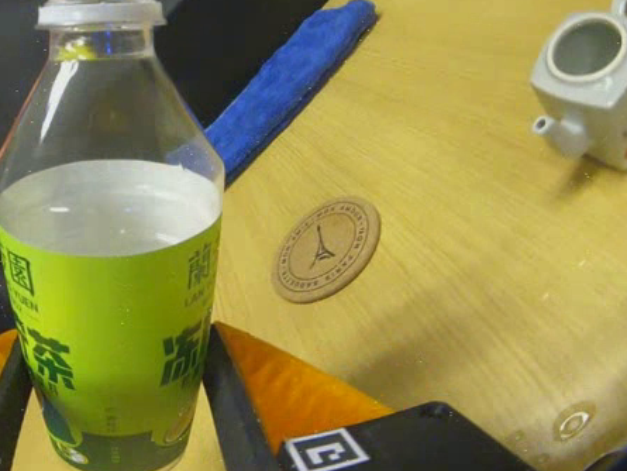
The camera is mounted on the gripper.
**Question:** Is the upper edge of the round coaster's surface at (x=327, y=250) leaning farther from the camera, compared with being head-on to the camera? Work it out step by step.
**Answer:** Normal (right, down, forward): x=-0.60, y=-0.53, z=-0.60
Result: yep

